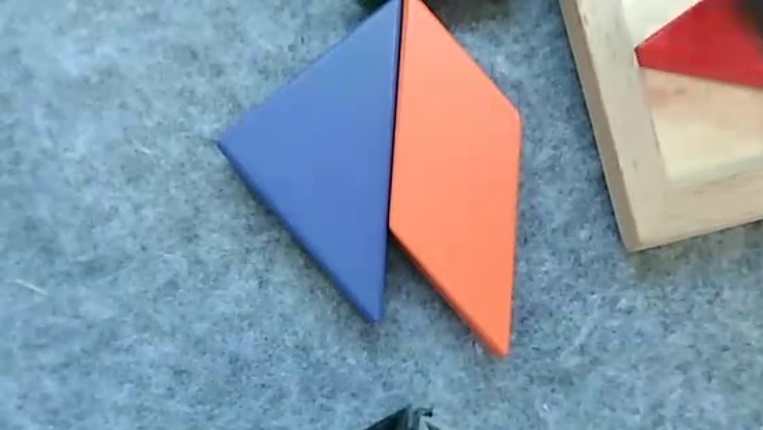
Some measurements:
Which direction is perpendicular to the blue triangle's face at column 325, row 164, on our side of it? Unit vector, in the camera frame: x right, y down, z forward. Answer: (-0.02, -0.23, -0.97)
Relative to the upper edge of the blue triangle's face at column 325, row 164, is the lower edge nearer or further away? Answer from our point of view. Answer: nearer
